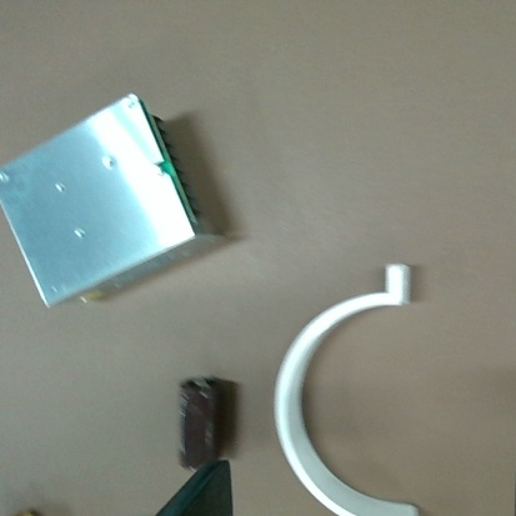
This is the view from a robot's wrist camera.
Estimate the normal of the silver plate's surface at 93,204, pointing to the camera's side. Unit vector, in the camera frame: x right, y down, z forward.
[-0.45, 0.04, -0.89]

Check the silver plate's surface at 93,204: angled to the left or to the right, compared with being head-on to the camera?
To the left

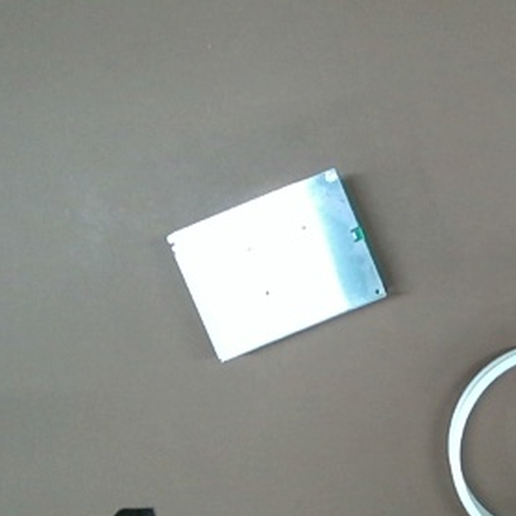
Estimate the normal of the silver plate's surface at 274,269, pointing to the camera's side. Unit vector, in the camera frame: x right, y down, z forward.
[-0.20, 0.05, -0.98]

